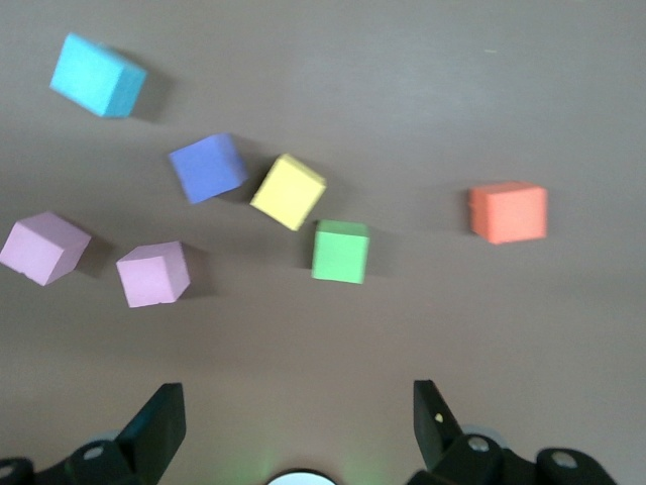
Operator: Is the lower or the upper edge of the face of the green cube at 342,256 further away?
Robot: The lower edge.
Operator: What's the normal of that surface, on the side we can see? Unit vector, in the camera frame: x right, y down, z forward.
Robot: x=-0.01, y=0.29, z=-0.96
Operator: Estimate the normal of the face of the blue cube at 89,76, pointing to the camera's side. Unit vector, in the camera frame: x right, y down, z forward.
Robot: x=-0.02, y=0.30, z=-0.95
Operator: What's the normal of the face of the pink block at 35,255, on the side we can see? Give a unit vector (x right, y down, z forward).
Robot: x=0.00, y=0.27, z=-0.96
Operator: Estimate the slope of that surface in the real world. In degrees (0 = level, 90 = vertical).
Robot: 2°.
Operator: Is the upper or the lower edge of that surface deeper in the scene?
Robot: The lower edge.
